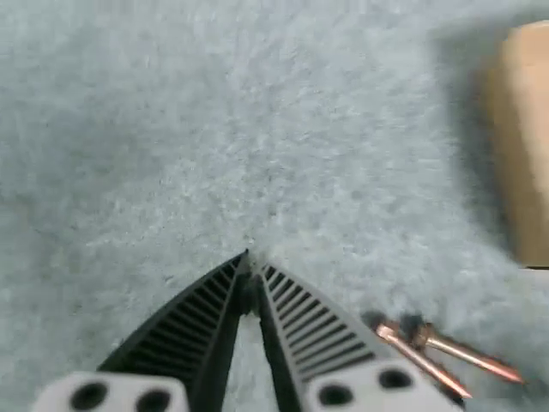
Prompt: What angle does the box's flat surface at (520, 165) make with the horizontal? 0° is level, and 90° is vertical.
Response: 88 degrees.

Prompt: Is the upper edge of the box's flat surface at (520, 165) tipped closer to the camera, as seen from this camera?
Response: Yes.

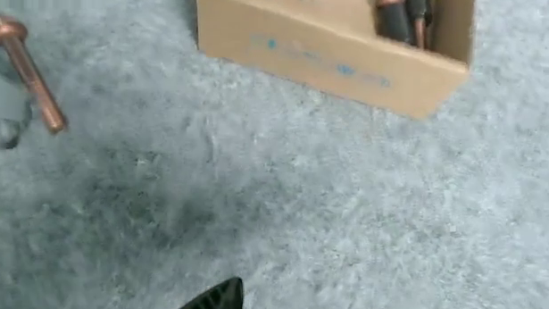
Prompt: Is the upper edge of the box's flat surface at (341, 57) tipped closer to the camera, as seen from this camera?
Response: Yes.

